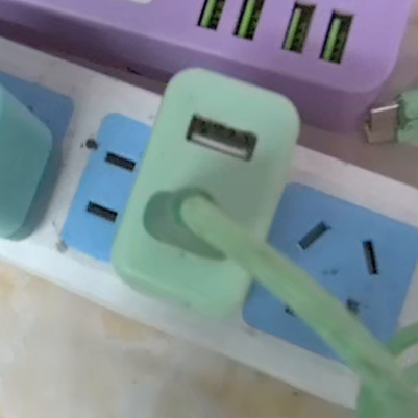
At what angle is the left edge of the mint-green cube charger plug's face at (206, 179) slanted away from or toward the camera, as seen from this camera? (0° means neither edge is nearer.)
2 degrees toward the camera
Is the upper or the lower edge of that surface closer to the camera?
The lower edge
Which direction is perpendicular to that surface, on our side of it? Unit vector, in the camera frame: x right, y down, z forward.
(0.04, -0.14, -0.99)
